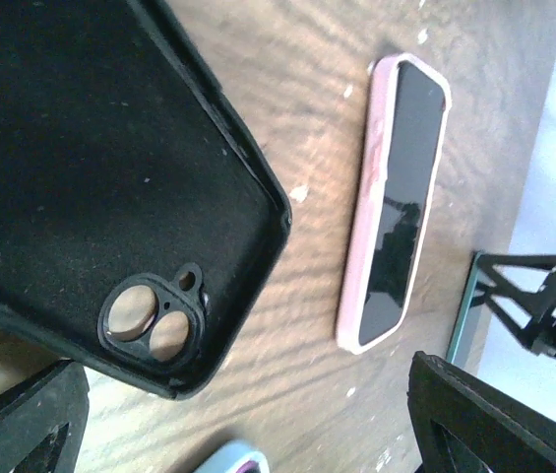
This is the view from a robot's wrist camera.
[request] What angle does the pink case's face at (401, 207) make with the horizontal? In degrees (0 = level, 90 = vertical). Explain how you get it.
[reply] Normal (right, down, forward): x=0.77, y=0.20, z=-0.61
Up: x=0.78, y=0.19, z=-0.60
Result: 1 degree
